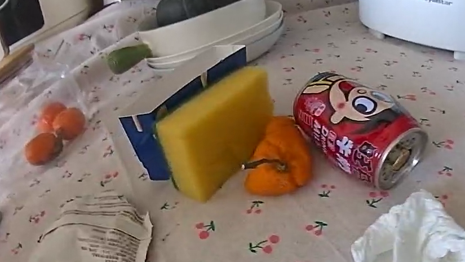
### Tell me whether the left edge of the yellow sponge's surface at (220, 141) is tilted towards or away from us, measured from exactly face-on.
towards us

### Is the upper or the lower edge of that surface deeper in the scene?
the lower edge

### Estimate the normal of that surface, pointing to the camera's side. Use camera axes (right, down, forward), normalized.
[0.73, 0.28, -0.62]

